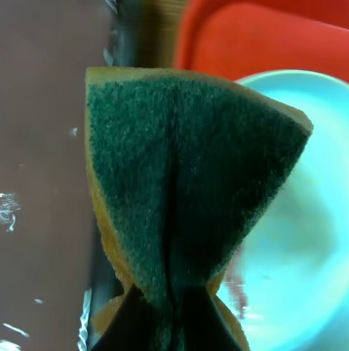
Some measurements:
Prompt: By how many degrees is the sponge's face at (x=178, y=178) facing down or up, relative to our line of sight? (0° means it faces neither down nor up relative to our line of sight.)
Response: Up by 5°

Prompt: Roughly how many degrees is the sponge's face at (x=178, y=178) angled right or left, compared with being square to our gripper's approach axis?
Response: Right by 9°

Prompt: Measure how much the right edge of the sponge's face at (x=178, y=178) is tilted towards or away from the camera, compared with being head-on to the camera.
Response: Away from the camera by 9°

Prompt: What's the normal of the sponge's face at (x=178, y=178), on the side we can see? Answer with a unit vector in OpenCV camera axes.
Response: (0.15, -0.10, -0.98)

